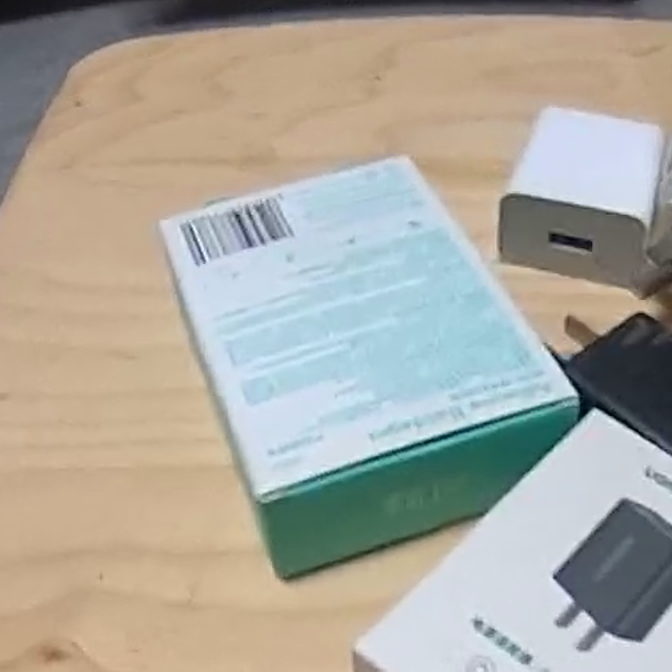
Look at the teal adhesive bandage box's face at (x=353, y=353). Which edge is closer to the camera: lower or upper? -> Lower
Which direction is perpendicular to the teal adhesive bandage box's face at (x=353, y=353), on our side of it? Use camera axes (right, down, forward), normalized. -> (-0.12, -0.73, -0.68)
